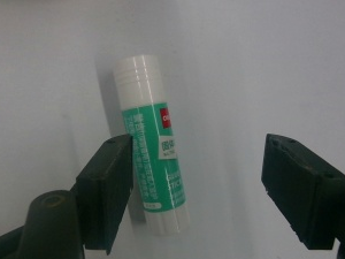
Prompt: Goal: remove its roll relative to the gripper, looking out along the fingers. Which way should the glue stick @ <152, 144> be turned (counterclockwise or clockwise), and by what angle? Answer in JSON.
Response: {"turn": "clockwise", "degrees": 11}

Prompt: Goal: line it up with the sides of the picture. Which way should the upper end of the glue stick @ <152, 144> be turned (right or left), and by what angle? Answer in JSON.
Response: {"turn": "right", "degrees": 11}

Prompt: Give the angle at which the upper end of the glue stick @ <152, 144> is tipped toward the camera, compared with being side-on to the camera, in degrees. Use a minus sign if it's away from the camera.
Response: 6

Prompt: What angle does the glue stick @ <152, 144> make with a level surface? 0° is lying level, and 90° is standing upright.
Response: 5°

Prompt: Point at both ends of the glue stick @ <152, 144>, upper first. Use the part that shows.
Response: <135, 55> and <169, 233>

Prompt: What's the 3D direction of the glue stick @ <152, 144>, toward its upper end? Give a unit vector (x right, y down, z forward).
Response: [-0.18, -0.98, -0.05]

